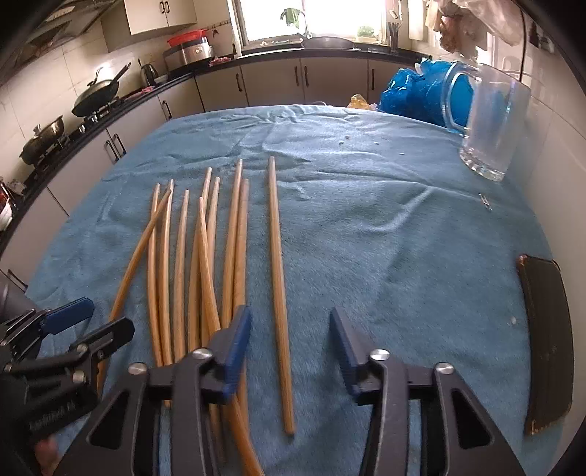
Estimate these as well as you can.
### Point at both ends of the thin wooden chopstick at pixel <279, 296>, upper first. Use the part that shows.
<271, 156> and <290, 434>

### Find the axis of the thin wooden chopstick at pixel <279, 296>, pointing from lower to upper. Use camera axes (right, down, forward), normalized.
x=-0.09, y=-0.78, z=0.62

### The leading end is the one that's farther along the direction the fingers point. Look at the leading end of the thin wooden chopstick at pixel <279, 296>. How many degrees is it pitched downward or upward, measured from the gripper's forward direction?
40 degrees up

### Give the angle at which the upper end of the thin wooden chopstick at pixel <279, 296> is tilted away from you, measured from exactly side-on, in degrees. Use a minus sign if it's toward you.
36

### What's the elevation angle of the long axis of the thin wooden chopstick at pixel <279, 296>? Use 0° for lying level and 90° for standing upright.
1 degree

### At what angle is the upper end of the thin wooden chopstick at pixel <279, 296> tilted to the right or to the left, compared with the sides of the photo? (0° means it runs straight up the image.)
4 degrees left

